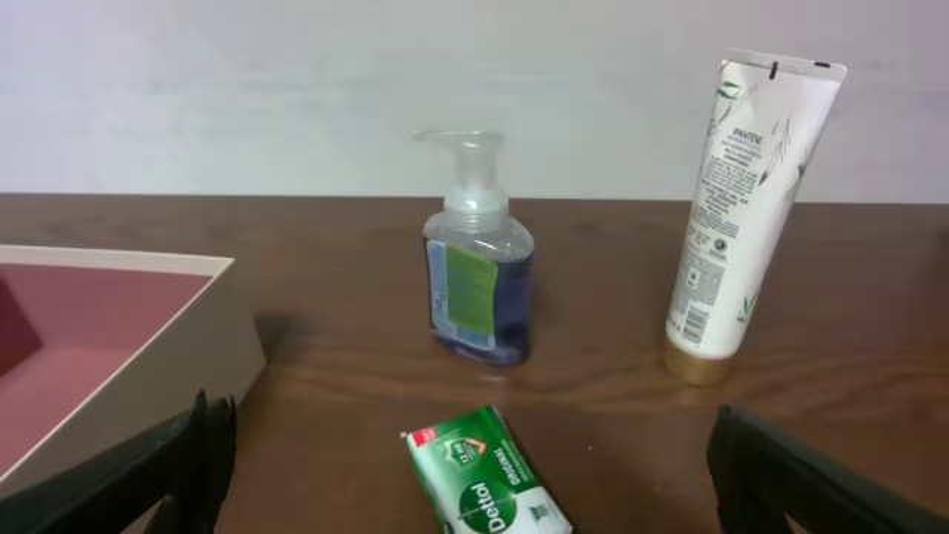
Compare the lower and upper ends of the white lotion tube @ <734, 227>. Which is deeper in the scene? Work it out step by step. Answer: Ends: upper <784, 51>; lower <688, 382>
Axis, lower to upper (right, down, forward): x=0.03, y=-0.89, z=-0.46
Result: lower
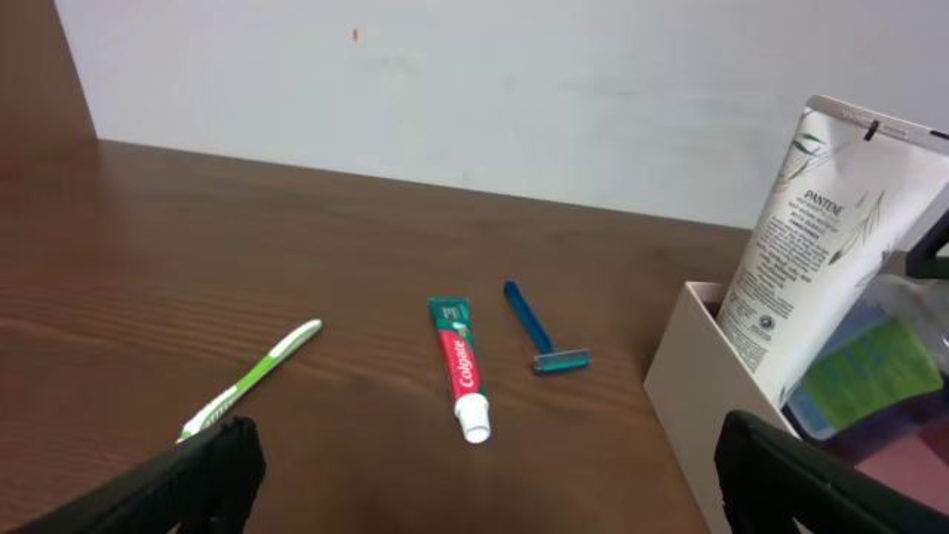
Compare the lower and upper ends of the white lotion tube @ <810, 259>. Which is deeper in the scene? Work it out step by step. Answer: Ends: upper <898, 111>; lower <736, 385>
Axis, lower to upper (right, down, forward): x=0.19, y=-0.86, z=-0.47
Result: lower
